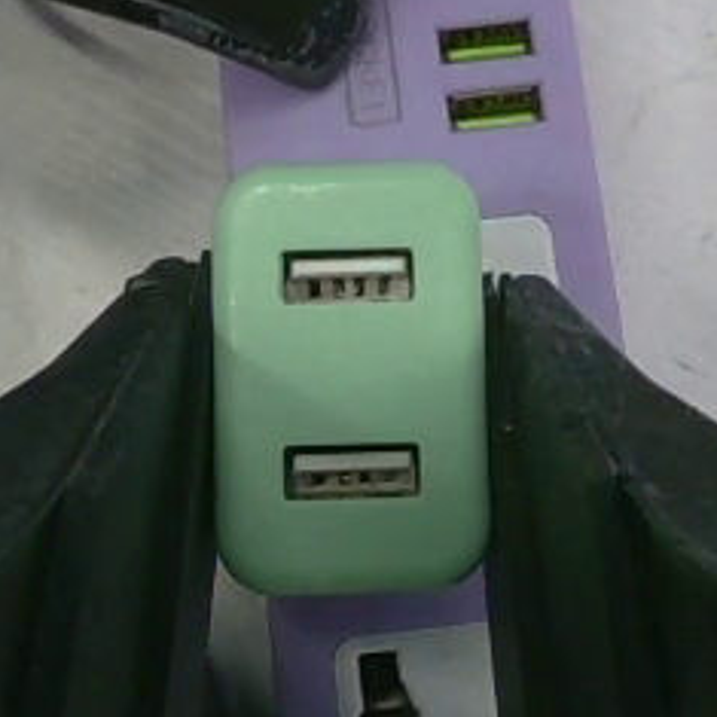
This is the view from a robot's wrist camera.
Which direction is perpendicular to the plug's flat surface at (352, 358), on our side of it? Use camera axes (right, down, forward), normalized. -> [0.00, -0.07, -1.00]
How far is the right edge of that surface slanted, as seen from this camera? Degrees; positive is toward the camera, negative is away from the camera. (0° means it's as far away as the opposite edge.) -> 1
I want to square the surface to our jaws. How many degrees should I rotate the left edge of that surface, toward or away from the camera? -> 0 degrees
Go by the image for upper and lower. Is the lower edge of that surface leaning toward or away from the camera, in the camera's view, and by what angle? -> 4 degrees toward
